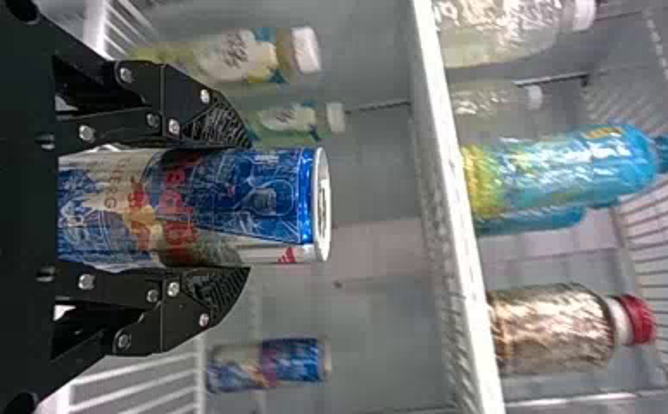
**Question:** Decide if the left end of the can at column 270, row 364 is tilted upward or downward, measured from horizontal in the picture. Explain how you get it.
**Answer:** Ends: left column 206, row 373; right column 329, row 356
Result: Down

